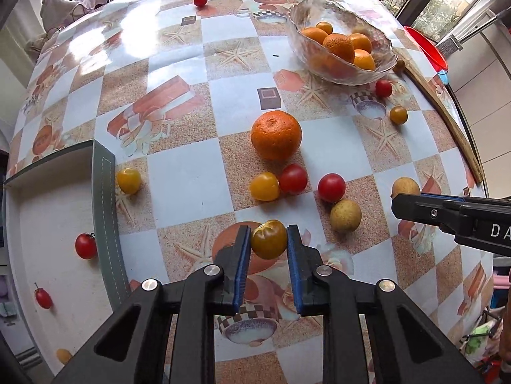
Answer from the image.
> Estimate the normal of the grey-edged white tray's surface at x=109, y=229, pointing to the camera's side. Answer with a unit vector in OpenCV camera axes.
[0.97, -0.18, 0.15]
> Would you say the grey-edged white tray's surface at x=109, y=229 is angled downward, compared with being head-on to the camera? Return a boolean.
False
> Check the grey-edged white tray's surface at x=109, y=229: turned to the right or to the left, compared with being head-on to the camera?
Right.
